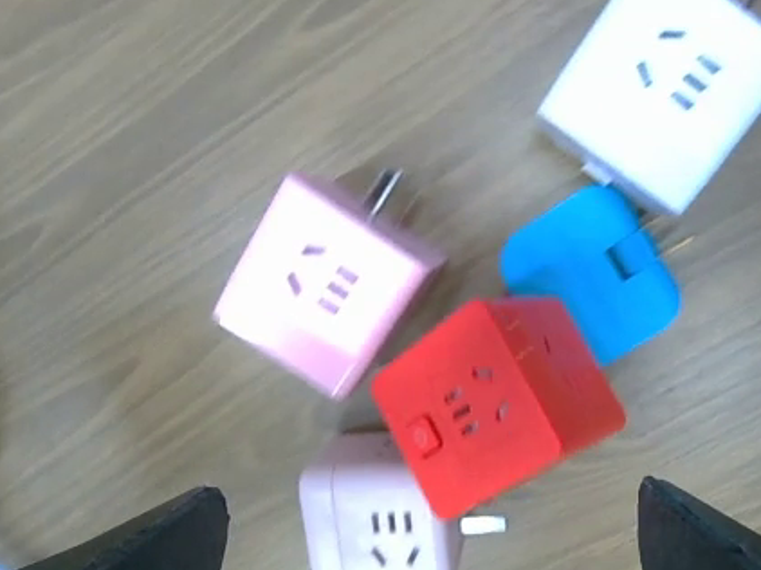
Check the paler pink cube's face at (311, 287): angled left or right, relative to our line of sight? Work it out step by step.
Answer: Normal (right, down, forward): [-0.20, 0.08, -0.98]
Result: left
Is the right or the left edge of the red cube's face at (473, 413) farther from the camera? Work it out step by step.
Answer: Normal (right, down, forward): [-0.62, 0.01, -0.78]
Result: left
